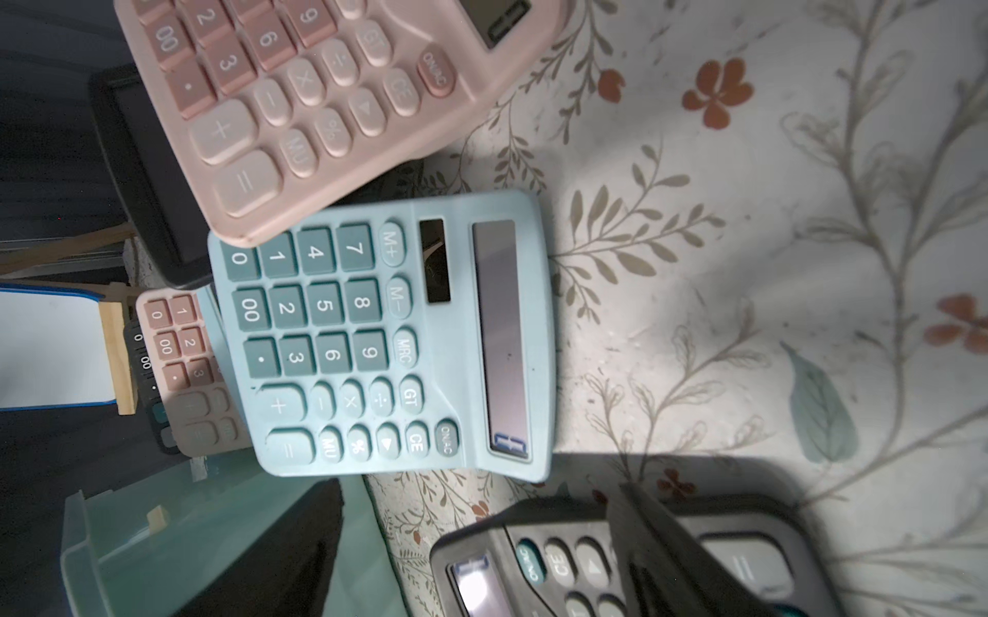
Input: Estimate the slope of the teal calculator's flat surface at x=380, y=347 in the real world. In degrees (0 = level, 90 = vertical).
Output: 32°
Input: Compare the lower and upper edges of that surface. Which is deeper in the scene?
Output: lower
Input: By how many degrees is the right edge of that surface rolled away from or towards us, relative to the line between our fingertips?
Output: 2° towards
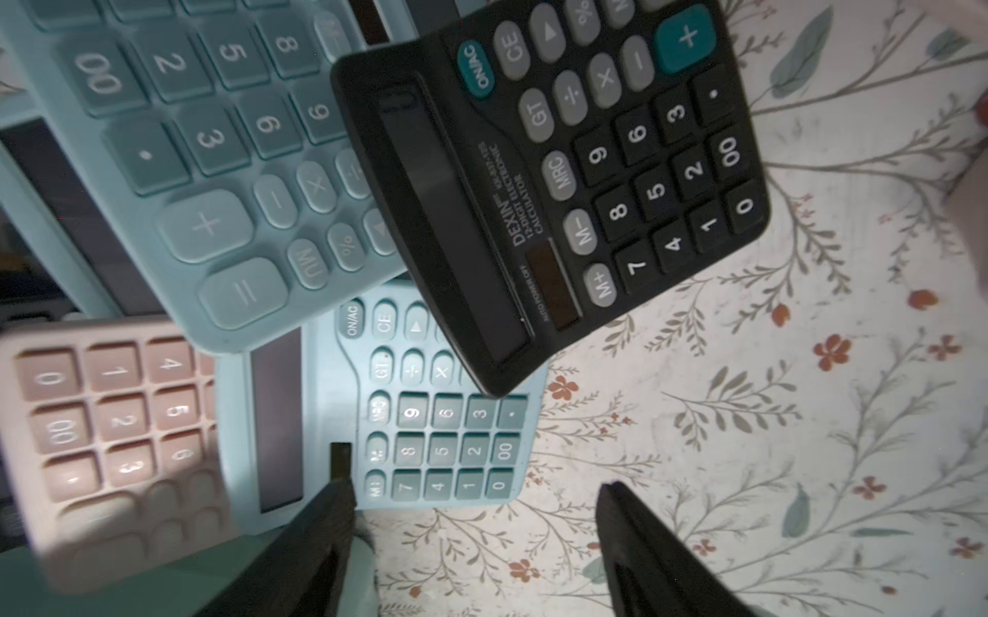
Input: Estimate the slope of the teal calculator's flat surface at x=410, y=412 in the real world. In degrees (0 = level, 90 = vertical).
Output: 18°
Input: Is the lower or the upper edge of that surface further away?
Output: lower
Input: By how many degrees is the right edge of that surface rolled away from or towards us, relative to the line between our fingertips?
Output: 11° away
